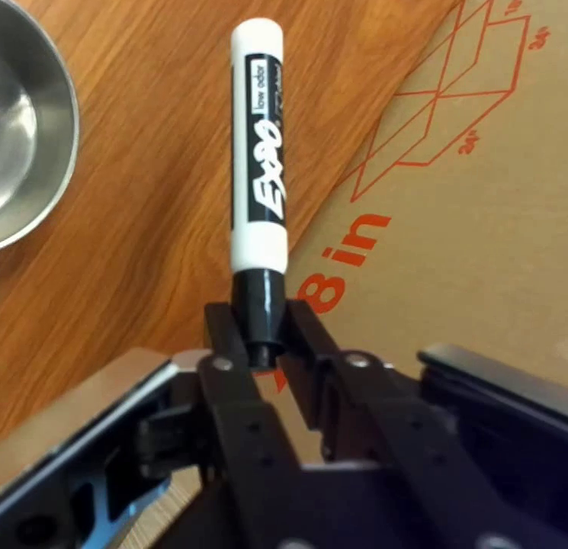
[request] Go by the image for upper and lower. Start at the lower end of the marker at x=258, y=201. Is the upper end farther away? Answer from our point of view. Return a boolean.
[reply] True
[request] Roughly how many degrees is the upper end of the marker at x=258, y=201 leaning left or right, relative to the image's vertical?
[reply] Left by 1°
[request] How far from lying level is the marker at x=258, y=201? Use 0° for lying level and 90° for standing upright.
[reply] 27°
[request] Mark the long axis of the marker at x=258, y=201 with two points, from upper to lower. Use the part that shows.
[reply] x=255, y=18 and x=261, y=369
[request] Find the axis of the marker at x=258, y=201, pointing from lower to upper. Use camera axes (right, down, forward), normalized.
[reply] (-0.03, -0.95, 0.32)
